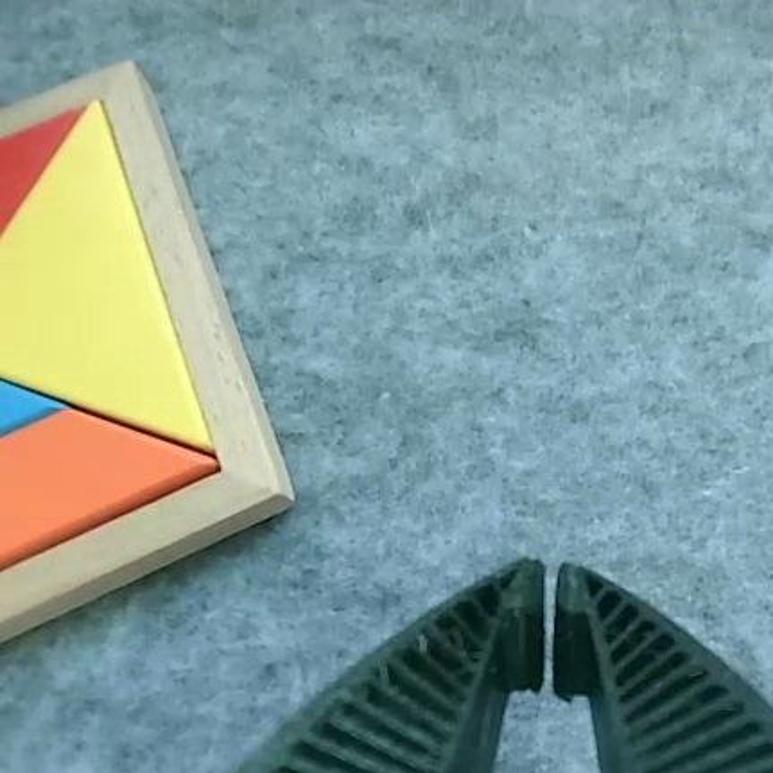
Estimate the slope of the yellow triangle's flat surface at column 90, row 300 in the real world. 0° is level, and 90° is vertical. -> 2 degrees
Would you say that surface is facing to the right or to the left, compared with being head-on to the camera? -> to the left
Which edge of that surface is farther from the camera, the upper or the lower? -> the upper edge
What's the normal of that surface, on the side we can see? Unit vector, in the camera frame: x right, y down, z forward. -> [-0.26, -0.40, -0.88]
